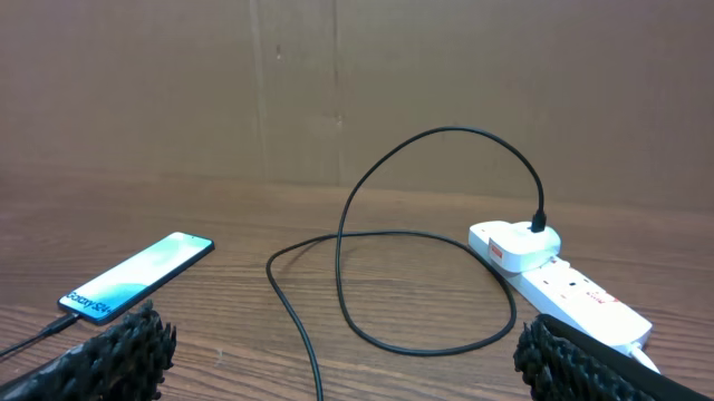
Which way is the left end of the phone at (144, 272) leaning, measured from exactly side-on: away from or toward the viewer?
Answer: toward the viewer
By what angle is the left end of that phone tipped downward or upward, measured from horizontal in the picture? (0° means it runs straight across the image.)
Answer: 32° downward
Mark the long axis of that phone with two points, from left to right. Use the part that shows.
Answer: (69, 319) and (207, 233)
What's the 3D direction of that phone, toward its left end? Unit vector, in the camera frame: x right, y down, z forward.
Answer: (-0.42, 0.40, -0.81)
